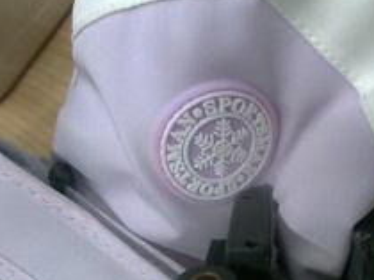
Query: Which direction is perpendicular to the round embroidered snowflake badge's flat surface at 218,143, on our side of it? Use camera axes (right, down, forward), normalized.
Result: [-0.01, 0.30, -0.95]
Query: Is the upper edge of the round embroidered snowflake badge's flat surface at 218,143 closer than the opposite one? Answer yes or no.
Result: yes
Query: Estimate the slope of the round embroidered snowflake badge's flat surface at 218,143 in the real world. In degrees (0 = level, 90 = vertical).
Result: 52°
